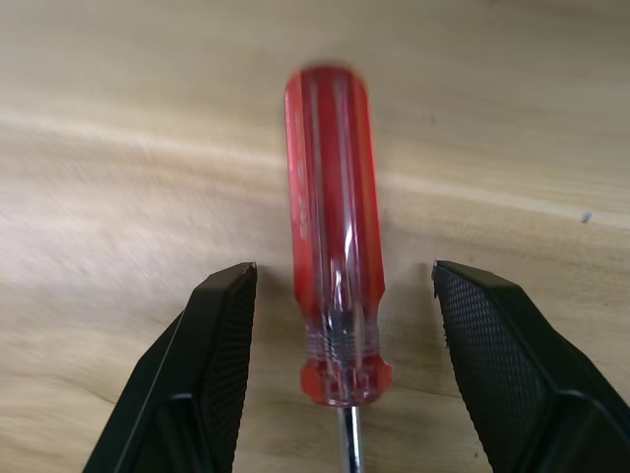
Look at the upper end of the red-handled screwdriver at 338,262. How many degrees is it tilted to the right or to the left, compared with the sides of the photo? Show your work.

Ends: upper 320,65; lower 356,472
Result: Left by 5°

